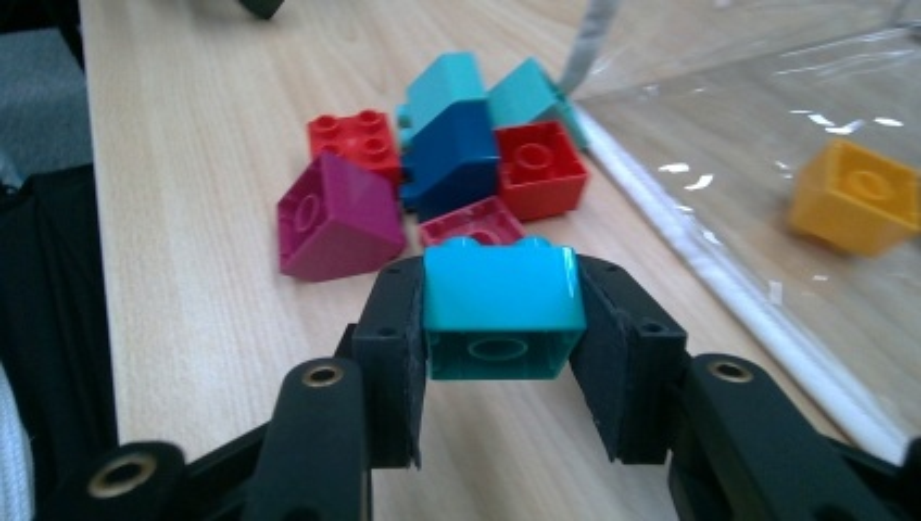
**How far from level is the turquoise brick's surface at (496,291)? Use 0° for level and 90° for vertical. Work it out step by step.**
Normal (right, down, forward): [-0.03, -0.52, -0.85]
Up: [0.05, -0.57, -0.82]
Result: 6°

